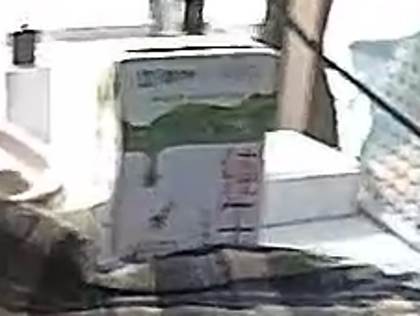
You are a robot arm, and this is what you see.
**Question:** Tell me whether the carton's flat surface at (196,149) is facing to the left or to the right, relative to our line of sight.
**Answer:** To the right

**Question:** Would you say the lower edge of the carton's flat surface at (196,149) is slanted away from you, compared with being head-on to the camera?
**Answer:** Yes

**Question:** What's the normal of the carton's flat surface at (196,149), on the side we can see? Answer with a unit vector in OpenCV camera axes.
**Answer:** (0.29, 0.31, -0.91)

